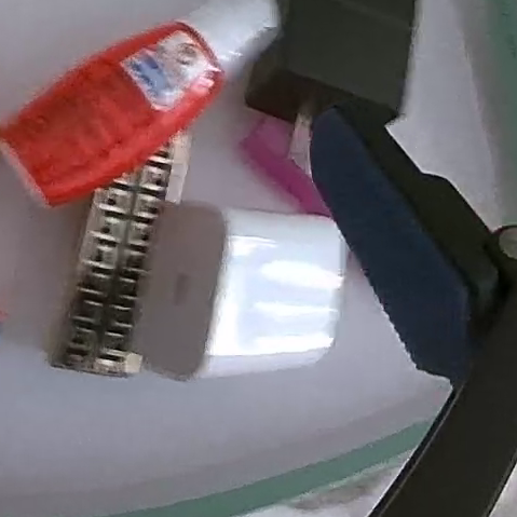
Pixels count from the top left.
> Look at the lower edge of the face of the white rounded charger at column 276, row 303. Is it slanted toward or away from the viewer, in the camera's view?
Away.
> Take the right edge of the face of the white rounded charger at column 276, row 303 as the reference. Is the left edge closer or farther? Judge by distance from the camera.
Closer.
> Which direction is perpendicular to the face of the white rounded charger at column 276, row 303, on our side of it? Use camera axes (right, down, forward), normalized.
x=0.70, y=0.14, z=-0.70
